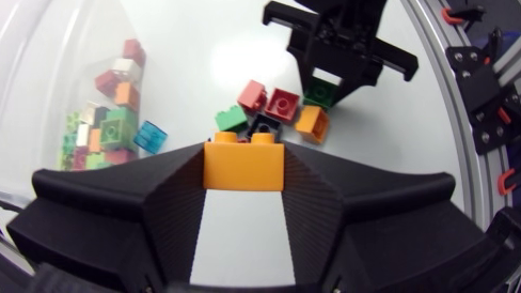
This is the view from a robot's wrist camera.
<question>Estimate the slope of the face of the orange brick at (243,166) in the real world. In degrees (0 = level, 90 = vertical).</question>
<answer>18 degrees</answer>
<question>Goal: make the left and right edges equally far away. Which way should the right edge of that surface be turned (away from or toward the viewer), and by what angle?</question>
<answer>0 degrees</answer>
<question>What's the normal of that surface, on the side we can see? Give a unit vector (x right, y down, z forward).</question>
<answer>[0.07, 0.06, -1.00]</answer>
